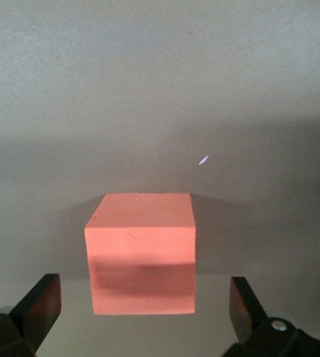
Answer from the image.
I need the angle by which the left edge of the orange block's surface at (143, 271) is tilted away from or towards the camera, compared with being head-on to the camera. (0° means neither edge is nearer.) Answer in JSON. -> {"direction": "away", "degrees": 6}
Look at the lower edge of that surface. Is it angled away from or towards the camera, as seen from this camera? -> Away.
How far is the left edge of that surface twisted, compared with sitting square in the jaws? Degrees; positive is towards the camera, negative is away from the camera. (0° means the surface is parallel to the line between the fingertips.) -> -2
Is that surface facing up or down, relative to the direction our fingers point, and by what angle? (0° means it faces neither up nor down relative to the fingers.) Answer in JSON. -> {"direction": "down", "degrees": 11}
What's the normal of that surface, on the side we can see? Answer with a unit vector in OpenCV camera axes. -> [-0.04, 0.26, -0.96]
